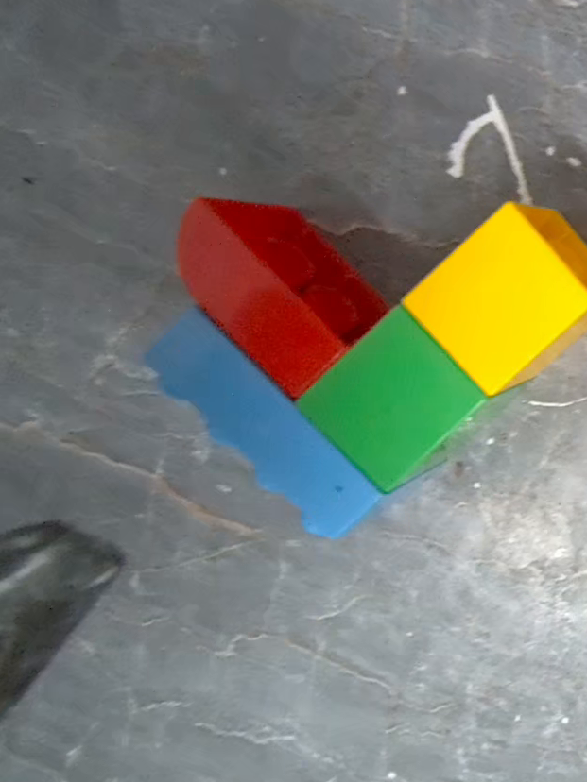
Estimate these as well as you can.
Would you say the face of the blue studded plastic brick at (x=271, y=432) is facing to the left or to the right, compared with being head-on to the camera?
Left

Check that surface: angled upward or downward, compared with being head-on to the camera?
Down

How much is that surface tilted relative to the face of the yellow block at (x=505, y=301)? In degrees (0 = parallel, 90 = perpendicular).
1°

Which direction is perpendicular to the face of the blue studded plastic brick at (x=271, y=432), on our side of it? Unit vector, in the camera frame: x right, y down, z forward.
[-0.59, 0.19, -0.78]

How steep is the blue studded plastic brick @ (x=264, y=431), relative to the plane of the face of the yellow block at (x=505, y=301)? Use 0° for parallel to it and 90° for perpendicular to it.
1°

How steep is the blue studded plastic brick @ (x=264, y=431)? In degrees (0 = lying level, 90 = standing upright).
1°

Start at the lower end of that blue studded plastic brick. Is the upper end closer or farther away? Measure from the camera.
Farther away

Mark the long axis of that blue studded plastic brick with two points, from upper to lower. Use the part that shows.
(x=161, y=324) and (x=355, y=525)

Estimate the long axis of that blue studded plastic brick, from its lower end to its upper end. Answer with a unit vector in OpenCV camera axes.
[-0.58, -0.77, 0.26]

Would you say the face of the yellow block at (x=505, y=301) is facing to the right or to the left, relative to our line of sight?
Left

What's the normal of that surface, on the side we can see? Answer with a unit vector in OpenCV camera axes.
[-0.60, 0.20, -0.78]

